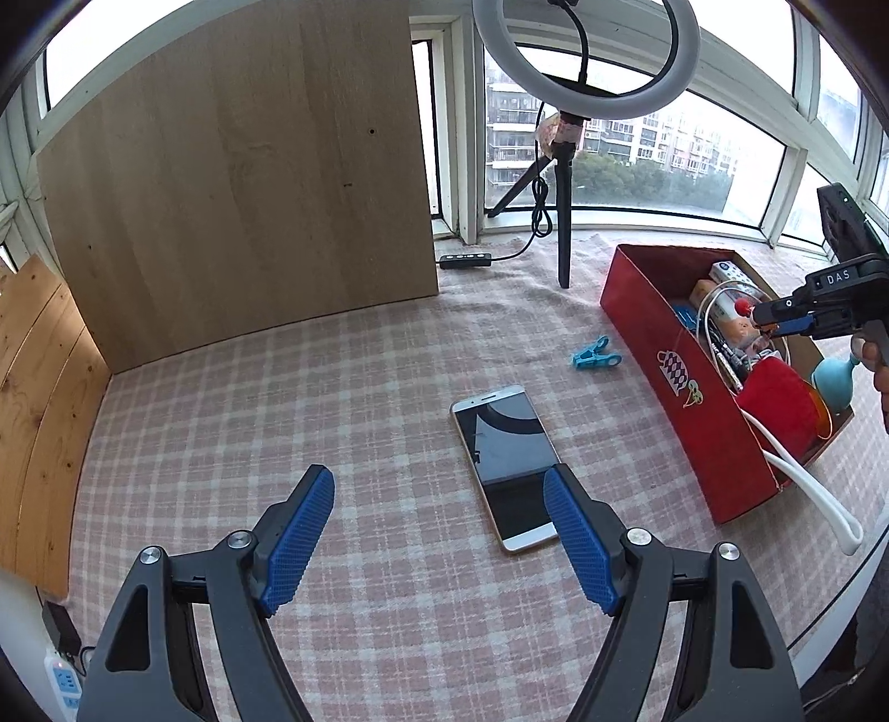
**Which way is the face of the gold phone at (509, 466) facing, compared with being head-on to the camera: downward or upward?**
upward

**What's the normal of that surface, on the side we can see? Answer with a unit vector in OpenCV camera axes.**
(-0.04, -0.64, -0.77)

